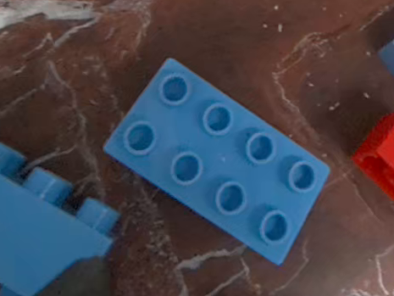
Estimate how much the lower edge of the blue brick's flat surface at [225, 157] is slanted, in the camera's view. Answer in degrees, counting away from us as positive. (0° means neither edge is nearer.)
-4
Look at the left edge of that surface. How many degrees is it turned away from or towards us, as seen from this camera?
Towards by 6°.
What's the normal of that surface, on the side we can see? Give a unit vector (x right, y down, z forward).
x=0.05, y=-0.08, z=-1.00
